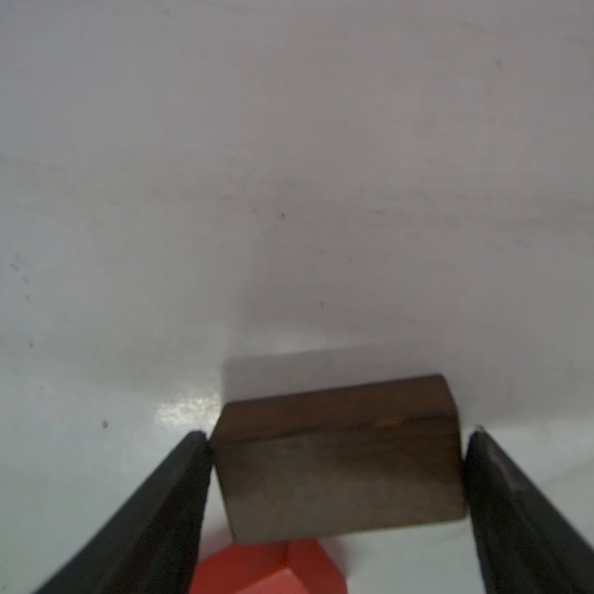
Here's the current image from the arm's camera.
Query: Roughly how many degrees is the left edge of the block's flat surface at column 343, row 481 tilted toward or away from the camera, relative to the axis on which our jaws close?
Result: 3° away
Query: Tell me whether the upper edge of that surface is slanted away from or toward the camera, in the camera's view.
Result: toward
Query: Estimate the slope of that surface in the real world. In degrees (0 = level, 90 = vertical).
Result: 1°
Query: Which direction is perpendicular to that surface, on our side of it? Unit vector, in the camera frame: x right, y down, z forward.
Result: (-0.14, 0.37, -0.92)
